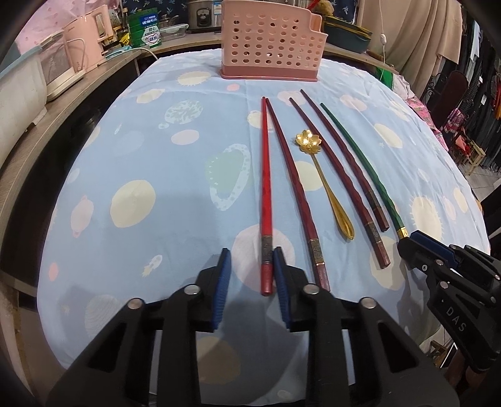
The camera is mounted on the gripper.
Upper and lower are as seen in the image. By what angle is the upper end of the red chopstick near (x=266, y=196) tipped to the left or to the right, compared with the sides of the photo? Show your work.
Ends: upper (x=263, y=96); lower (x=266, y=295)
Result: To the left by 1 degree.
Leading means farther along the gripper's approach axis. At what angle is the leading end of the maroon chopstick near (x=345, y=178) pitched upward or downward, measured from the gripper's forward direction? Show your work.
Ends: upper (x=289, y=98); lower (x=386, y=267)
Axis, lower to upper (right, down, forward): x=-0.21, y=-0.83, z=0.51
Fingers: x=-0.01, y=-0.27, z=0.96
Result: Upward by 43 degrees.
